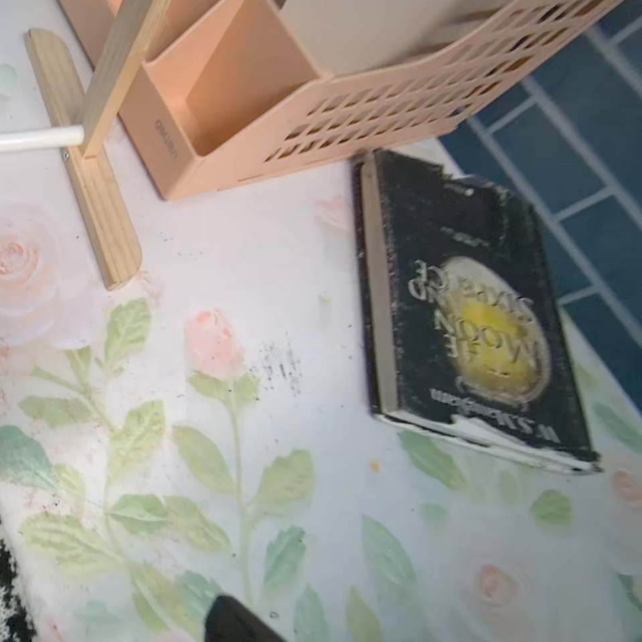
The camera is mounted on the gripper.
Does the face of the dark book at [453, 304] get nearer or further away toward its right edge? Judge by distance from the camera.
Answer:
Further away
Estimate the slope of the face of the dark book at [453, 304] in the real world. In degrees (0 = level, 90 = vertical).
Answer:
3 deg
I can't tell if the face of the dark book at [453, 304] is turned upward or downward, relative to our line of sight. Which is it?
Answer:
Up
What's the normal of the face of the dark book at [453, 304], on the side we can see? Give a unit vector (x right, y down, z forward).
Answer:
x=0.69, y=-0.35, z=-0.64
